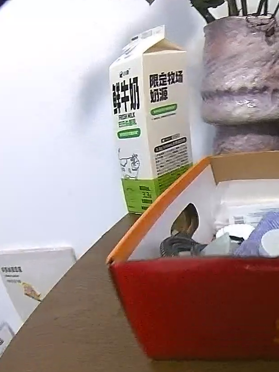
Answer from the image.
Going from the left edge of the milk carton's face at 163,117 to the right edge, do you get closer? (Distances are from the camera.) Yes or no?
No.

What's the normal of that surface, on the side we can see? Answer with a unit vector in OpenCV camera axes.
x=0.59, y=0.06, z=-0.81

